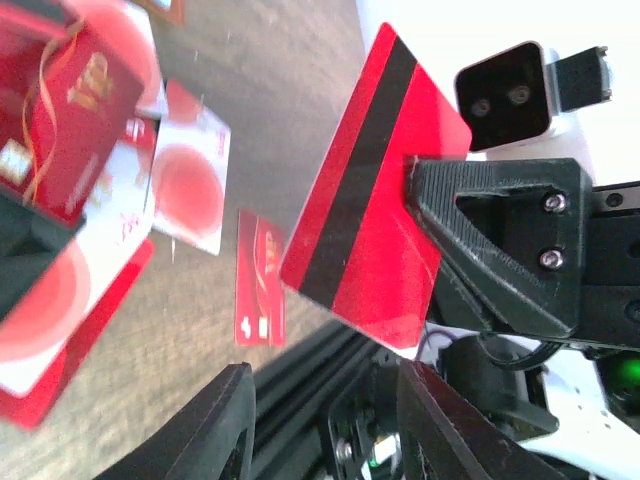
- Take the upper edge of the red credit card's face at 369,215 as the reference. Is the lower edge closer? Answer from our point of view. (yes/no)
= yes
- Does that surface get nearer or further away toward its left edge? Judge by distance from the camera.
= nearer
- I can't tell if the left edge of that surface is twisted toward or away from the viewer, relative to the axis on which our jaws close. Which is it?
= toward the viewer
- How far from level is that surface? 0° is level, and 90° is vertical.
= 29°
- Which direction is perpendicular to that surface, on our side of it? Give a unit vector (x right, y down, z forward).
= x=0.58, y=-0.10, z=-0.81
